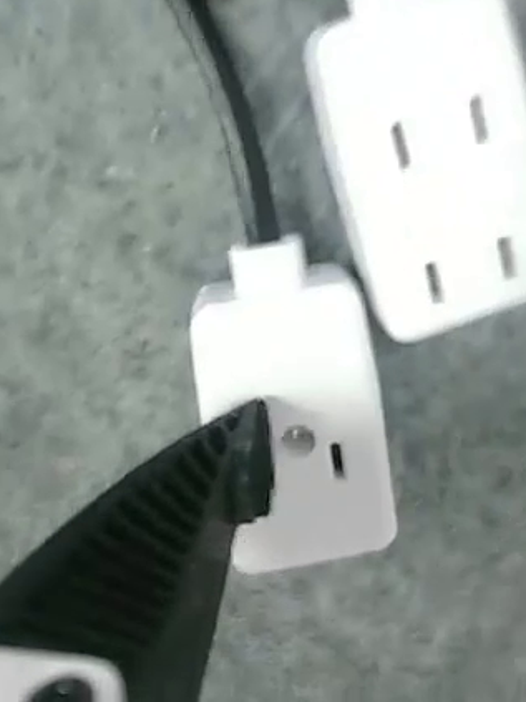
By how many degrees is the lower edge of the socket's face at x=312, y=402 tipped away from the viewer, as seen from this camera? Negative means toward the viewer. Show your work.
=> Normal (right, down, forward): x=0.01, y=0.26, z=-0.97
Result: 19
